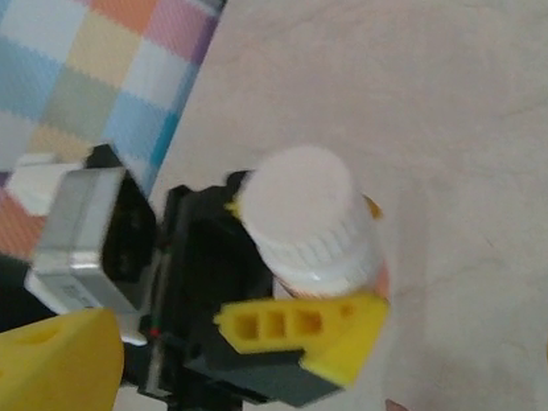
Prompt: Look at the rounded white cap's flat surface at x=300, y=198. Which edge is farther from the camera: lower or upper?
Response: Upper

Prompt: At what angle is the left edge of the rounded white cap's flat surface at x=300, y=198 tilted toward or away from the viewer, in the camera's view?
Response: Away by 15°

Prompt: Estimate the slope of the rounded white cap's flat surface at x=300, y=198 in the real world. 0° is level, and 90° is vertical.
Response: 30°

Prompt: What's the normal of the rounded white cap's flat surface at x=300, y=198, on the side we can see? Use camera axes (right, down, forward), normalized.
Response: x=-0.27, y=-0.47, z=-0.84

